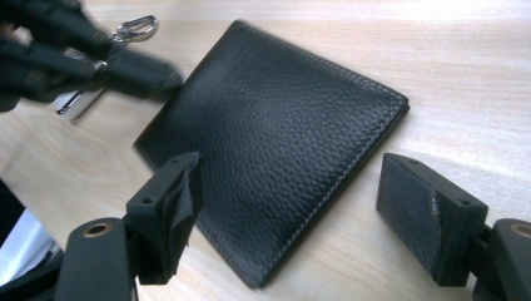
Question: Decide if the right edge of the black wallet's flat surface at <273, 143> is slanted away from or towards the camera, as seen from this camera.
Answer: Towards.

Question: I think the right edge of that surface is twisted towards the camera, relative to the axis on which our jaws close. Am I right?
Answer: Yep.

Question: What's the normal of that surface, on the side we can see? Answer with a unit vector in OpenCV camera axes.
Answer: (-0.41, -0.30, -0.86)

